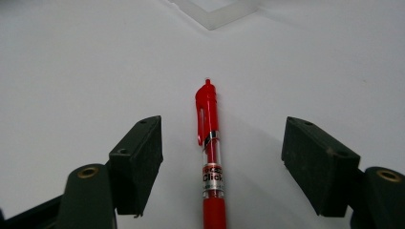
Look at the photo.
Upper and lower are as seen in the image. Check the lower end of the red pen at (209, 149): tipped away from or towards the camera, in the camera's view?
towards
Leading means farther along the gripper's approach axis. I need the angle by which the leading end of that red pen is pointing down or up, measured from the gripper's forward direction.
36° up
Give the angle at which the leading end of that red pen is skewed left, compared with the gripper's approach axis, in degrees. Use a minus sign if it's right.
4
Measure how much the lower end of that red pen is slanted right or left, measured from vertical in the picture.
5° right
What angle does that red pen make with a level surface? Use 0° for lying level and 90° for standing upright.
2°
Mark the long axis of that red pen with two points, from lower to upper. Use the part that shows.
(216, 228) and (203, 79)
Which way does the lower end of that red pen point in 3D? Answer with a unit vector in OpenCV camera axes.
(0.06, 0.81, -0.58)
